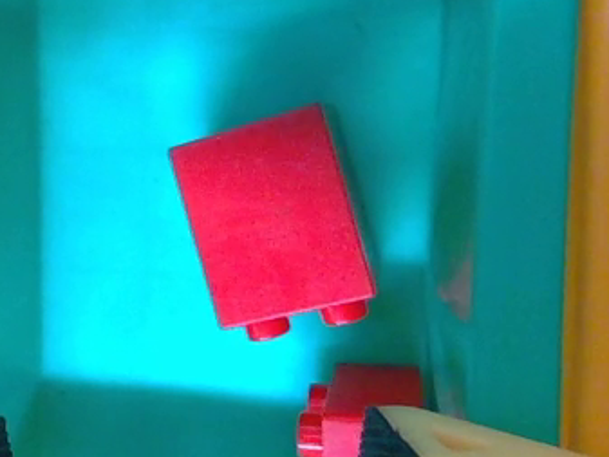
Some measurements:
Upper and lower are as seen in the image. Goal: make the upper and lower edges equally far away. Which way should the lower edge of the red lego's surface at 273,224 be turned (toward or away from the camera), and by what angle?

Turn it 7 degrees toward the camera

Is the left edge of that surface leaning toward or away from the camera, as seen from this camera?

Away

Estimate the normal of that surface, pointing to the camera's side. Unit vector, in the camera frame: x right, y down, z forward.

x=-0.12, y=0.13, z=-0.98

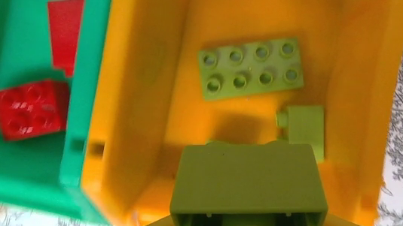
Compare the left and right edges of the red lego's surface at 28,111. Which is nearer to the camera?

Right

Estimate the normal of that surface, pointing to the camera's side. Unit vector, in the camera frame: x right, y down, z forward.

x=-0.13, y=0.06, z=-0.99

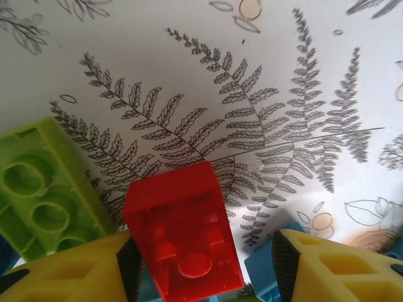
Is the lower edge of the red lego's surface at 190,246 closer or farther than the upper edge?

Farther

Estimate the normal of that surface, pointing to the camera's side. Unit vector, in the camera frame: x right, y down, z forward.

x=0.17, y=0.32, z=-0.93

